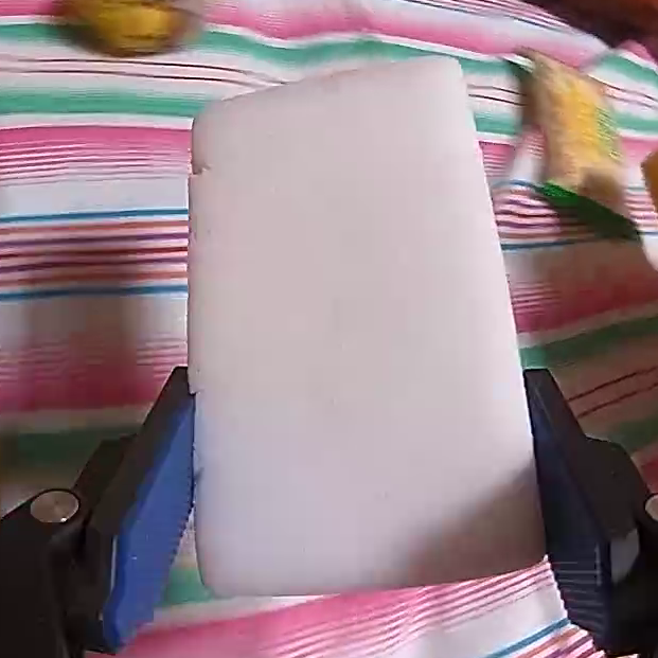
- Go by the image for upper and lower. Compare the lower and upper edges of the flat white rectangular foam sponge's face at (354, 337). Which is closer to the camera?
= the lower edge
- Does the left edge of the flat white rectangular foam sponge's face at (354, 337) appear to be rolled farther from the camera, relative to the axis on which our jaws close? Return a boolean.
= true
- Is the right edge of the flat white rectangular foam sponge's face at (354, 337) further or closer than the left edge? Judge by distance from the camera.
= closer
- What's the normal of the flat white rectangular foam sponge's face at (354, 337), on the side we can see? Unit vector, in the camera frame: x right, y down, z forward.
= (-0.23, -0.28, -0.93)
